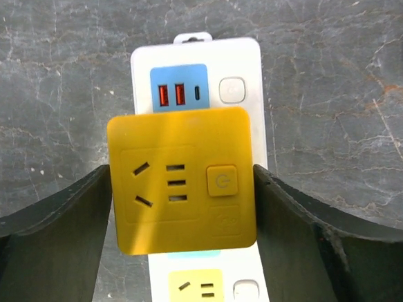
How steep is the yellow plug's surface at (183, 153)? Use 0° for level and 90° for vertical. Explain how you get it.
Normal (right, down, forward): (0.01, 0.07, -1.00)
Up: (0.02, 0.11, -0.99)
Result: 2 degrees.

